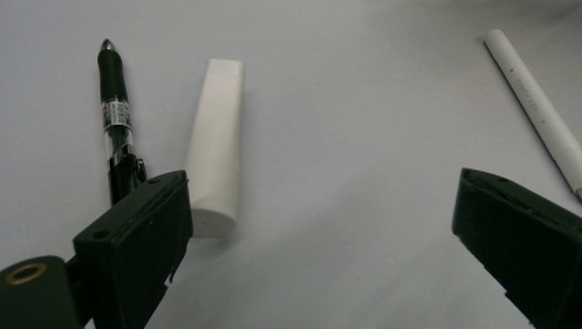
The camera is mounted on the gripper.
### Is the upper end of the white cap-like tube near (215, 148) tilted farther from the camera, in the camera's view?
yes

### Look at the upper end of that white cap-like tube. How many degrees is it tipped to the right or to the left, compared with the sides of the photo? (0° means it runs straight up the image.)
to the right by 4 deg

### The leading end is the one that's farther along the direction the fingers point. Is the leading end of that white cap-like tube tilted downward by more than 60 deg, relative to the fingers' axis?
no

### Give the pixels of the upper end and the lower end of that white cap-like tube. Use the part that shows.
(222, 58) and (209, 236)

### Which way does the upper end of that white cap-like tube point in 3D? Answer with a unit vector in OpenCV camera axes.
(-0.08, -0.82, 0.57)

